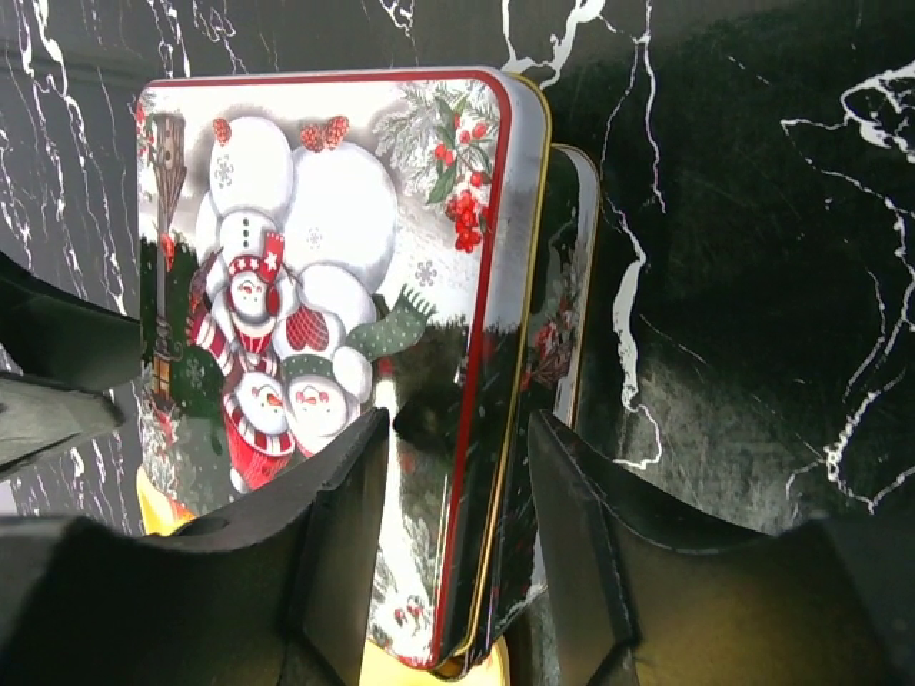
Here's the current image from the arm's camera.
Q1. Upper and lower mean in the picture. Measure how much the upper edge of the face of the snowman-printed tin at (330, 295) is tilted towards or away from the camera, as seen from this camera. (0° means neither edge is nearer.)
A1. Towards by 6°.

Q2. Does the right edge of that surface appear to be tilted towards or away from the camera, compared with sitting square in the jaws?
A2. Towards.

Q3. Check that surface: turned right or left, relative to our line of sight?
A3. Left.

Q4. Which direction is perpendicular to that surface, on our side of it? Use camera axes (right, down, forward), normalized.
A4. (-0.57, 0.13, -0.81)

